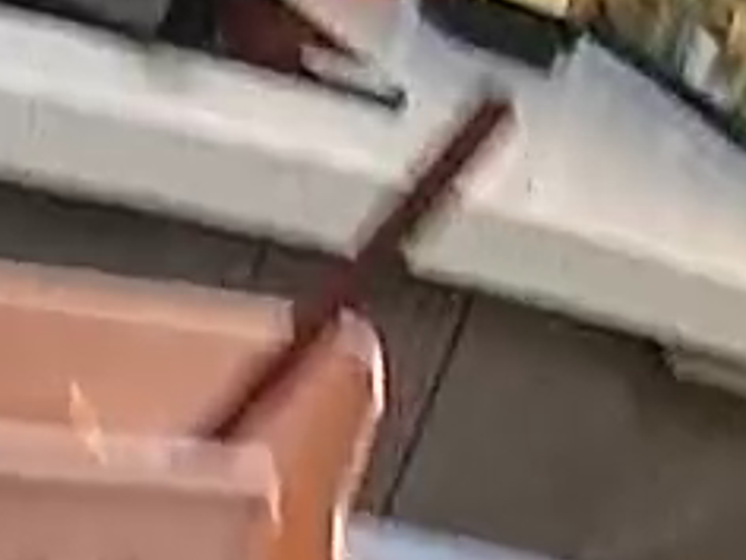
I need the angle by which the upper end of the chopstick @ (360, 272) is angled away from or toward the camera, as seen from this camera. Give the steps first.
Ends: upper (505, 94); lower (209, 446)
Axis, lower to upper (right, down, forward): [0.67, -0.74, -0.06]
Result: 3° toward
